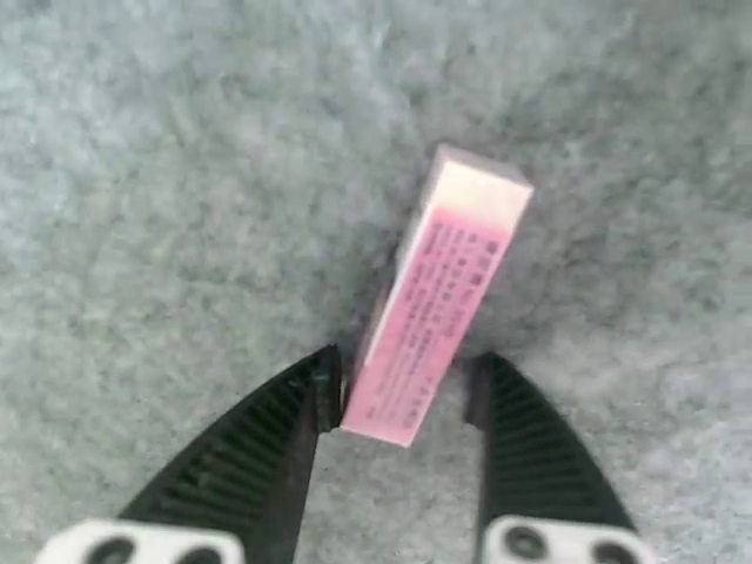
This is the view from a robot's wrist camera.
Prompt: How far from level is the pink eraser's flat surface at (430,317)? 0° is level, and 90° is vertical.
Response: 2°

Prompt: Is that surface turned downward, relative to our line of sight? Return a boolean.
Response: True

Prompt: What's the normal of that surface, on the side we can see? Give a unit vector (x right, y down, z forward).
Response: (-0.07, 0.48, -0.88)

